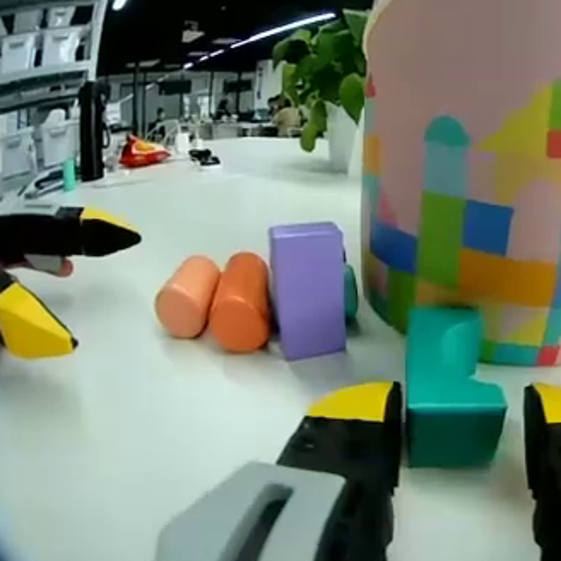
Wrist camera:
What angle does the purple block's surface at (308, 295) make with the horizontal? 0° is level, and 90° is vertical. 88°
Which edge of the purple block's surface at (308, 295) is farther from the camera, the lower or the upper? lower
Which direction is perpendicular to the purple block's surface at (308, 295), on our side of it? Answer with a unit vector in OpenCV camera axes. (0.02, 0.41, -0.91)
